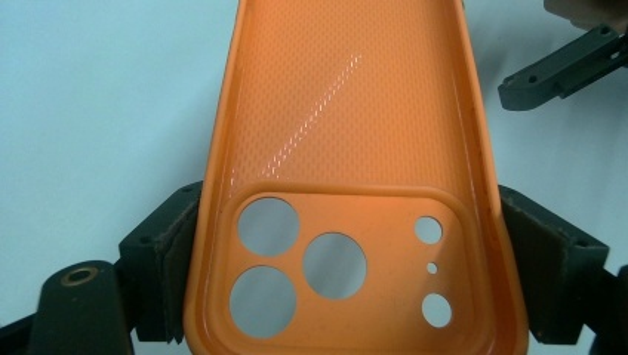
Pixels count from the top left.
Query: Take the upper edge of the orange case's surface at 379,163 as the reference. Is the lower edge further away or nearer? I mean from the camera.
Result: Nearer
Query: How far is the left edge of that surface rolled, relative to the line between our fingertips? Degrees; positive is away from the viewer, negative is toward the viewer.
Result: -3
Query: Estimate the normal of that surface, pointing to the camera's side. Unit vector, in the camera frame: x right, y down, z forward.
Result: (0.05, -0.40, -0.91)
